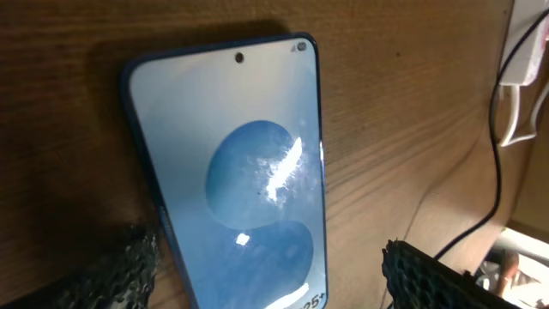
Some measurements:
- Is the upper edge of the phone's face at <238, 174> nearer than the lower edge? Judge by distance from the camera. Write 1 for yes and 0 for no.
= 1
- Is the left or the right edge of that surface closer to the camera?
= The left edge.
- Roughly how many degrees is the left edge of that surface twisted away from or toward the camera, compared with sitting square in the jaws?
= 38 degrees toward the camera.
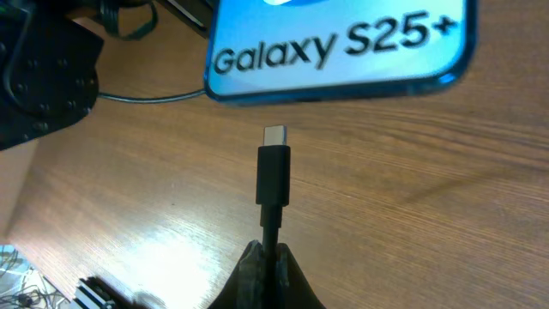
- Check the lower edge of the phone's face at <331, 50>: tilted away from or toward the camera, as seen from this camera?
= Toward the camera.
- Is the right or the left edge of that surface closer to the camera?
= The right edge.
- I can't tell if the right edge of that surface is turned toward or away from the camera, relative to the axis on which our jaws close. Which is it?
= Toward the camera.
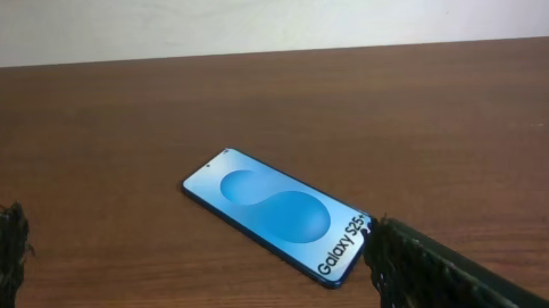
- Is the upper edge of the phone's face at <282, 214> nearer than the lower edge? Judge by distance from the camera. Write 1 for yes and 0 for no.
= 0
